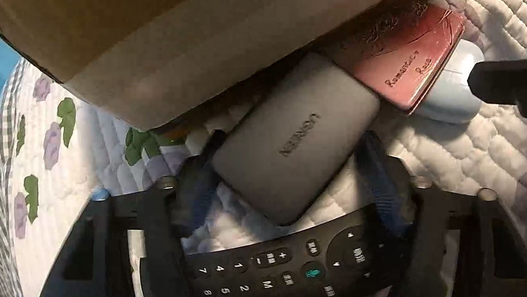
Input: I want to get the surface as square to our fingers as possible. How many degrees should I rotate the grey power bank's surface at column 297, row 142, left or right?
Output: turn it right by 2 degrees
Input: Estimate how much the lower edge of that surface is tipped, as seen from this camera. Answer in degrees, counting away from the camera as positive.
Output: -6
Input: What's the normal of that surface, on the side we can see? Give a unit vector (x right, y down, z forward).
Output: (-0.13, -0.07, -0.99)
